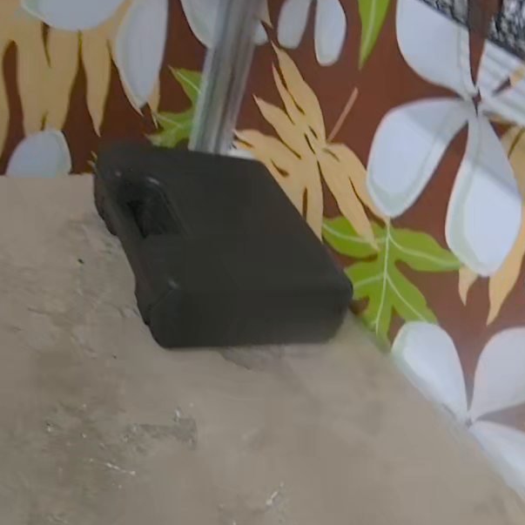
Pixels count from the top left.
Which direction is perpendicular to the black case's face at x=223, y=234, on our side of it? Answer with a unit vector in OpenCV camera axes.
[0.28, -0.82, -0.49]
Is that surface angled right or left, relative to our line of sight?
right
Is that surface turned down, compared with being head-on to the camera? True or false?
false
